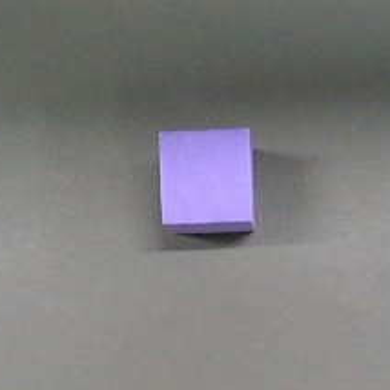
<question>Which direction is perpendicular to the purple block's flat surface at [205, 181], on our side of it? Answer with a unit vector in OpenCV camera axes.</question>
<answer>[-0.15, -0.14, -0.98]</answer>
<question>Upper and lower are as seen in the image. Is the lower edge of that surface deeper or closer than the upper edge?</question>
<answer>closer</answer>
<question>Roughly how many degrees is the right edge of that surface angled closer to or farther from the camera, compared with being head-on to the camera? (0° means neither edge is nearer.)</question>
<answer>8° closer</answer>
